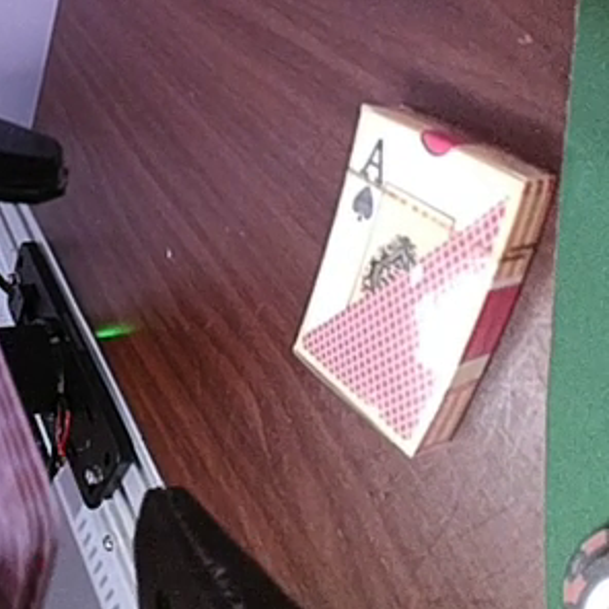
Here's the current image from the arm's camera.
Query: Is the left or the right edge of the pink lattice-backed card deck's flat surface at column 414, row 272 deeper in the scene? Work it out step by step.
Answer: Normal (right, down, forward): x=-0.72, y=0.12, z=-0.68
Result: left
